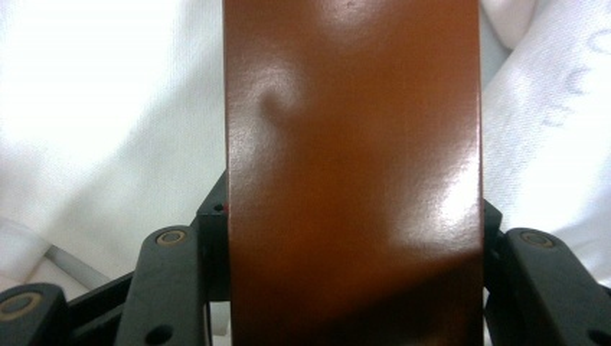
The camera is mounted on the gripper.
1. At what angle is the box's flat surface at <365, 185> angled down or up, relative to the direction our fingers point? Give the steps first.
Normal (right, down, forward): x=-0.02, y=0.01, z=-1.00
Fingers: x=0.00, y=-0.30, z=0.95
Result: 17° up.
